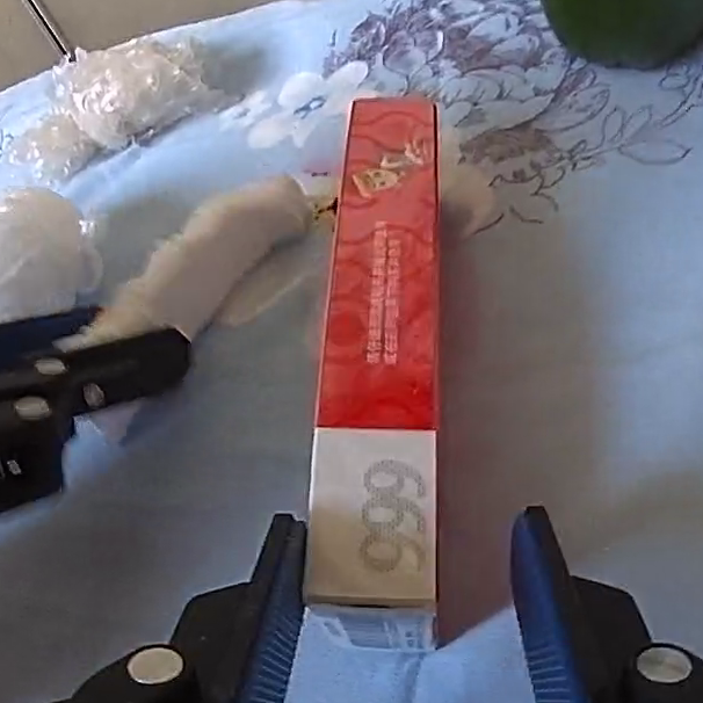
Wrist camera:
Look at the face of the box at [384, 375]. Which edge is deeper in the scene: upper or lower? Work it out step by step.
Normal (right, down, forward): [-0.08, -0.53, -0.84]
Result: The upper edge.
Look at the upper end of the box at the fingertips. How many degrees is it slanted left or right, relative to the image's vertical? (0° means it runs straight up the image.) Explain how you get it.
Ends: upper [396, 96]; lower [363, 648]
Result: 3 degrees right.
